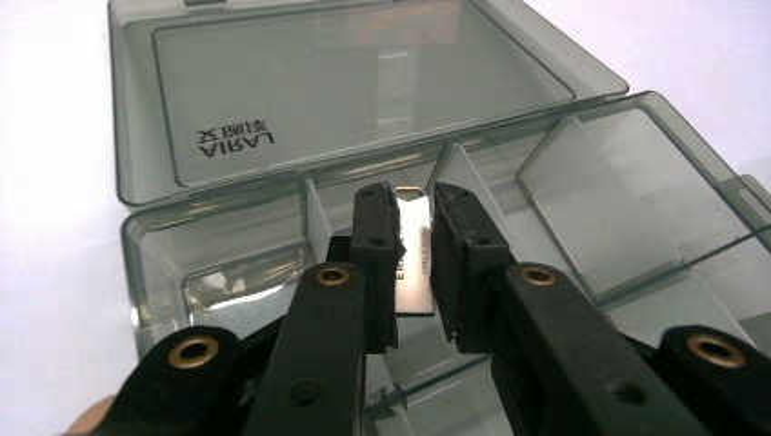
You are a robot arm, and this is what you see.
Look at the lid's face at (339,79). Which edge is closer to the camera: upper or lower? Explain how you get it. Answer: Normal (right, down, forward): x=0.15, y=-0.49, z=-0.86
Result: lower
